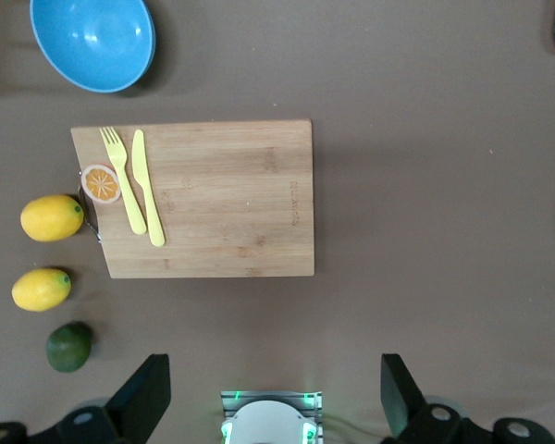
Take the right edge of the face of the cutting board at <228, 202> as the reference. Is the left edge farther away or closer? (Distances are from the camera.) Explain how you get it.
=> Normal (right, down, forward): x=-0.08, y=0.37, z=-0.93
Result: Farther away.
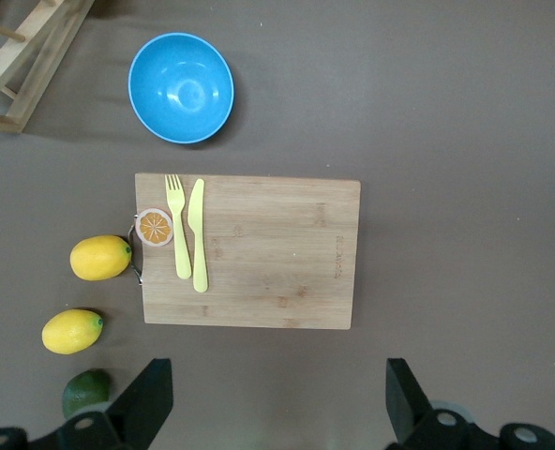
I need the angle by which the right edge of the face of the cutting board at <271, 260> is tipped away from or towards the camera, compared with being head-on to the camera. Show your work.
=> Normal (right, down, forward): x=-0.05, y=0.20, z=-0.98
Result: 4° towards.
